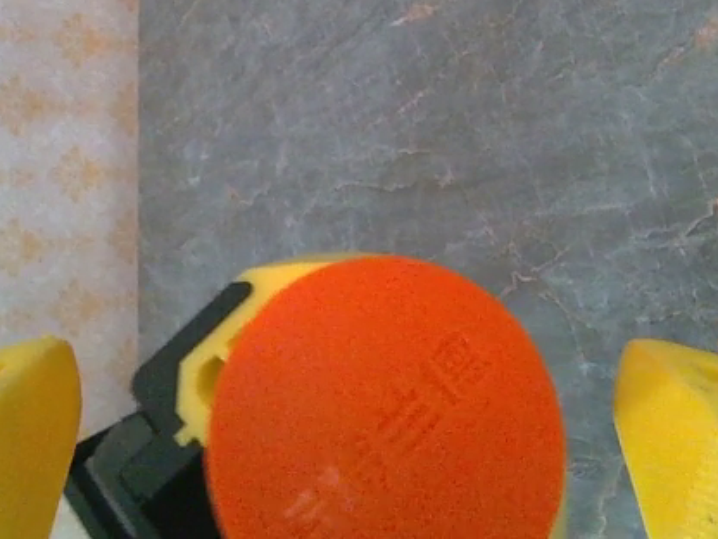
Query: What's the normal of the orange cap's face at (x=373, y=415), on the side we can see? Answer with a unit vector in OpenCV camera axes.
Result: [-0.08, -0.15, -0.99]
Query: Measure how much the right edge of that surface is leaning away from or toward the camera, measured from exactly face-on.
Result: Toward by 4°
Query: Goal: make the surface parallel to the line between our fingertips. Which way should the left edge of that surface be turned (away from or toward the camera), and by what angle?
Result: Turn it toward the camera by 6°
